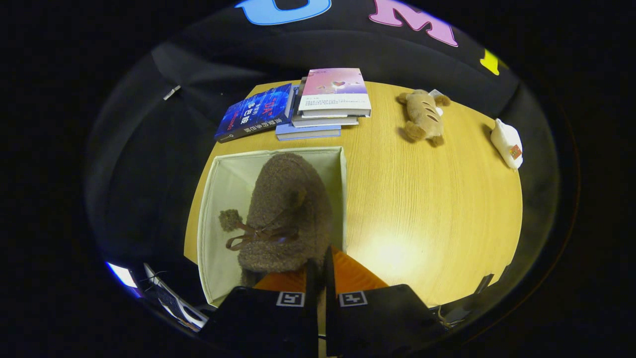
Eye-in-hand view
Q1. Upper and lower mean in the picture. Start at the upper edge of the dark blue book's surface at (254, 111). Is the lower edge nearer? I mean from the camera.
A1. Yes.

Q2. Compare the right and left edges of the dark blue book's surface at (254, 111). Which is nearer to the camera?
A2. Right.

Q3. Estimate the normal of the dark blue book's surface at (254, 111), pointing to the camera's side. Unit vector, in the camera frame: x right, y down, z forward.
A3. [-0.30, -0.31, -0.90]

